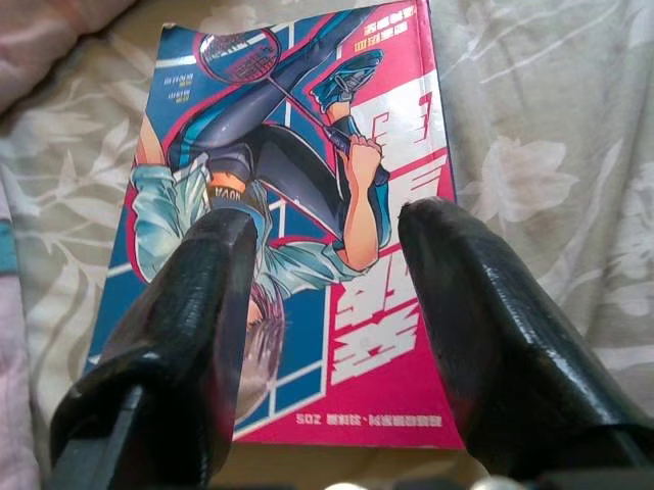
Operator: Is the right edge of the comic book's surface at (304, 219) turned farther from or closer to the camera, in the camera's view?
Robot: closer
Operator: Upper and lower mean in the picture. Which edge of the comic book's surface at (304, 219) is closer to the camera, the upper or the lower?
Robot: lower
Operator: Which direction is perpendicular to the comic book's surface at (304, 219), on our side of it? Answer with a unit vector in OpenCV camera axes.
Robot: x=-0.20, y=-0.42, z=-0.89
